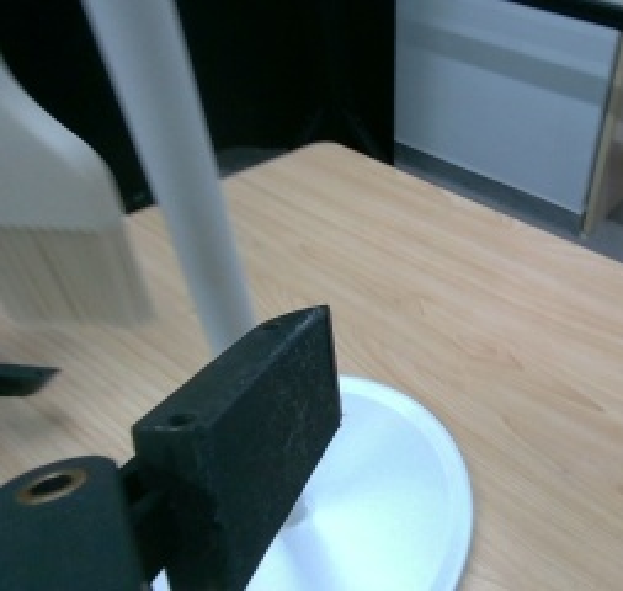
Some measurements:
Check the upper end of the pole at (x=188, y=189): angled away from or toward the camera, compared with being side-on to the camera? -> Toward.
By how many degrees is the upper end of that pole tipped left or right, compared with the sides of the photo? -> Left by 18°.
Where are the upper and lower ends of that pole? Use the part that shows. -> (x=125, y=1) and (x=239, y=347)
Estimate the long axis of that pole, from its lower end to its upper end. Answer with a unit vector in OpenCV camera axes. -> x=-0.14, y=-0.77, z=-0.62
